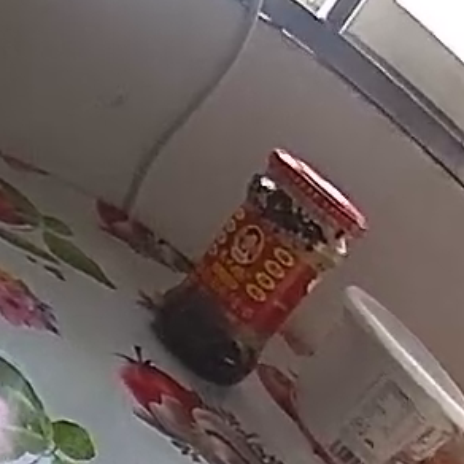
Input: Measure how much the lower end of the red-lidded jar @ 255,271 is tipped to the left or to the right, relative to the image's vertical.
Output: 36 deg to the left
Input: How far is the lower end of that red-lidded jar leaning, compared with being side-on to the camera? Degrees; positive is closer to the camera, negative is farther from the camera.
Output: -11
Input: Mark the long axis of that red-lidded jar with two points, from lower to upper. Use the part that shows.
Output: 186,365 and 323,177
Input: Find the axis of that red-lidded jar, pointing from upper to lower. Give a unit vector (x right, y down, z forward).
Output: x=-0.59, y=0.79, z=0.17
